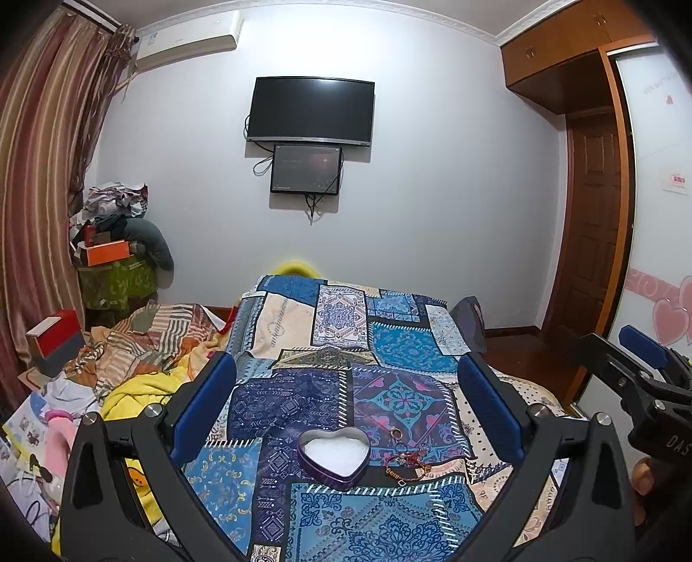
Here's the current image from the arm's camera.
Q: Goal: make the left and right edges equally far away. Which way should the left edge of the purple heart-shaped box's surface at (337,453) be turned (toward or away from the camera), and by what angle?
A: turn it toward the camera by 1°
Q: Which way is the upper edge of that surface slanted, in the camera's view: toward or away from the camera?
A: away
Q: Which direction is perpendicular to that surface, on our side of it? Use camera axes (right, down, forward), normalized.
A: (0.01, -0.98, -0.19)
